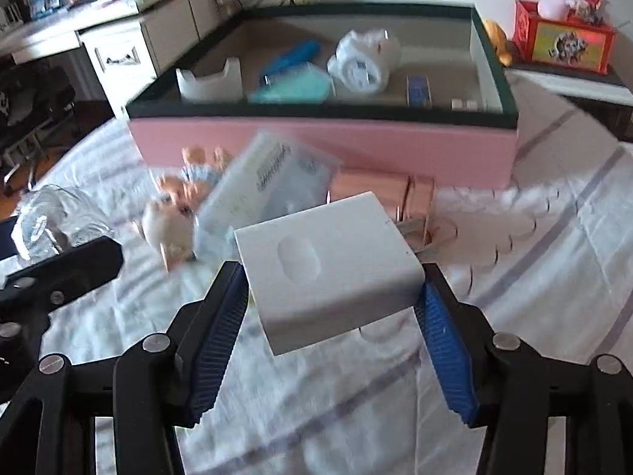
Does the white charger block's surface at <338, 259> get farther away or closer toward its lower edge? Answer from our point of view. closer
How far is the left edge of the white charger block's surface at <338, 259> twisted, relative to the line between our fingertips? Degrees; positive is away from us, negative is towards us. -3
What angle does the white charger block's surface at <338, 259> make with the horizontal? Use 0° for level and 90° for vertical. 10°
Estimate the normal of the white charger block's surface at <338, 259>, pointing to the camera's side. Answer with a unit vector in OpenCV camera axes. x=0.03, y=-0.59, z=-0.81
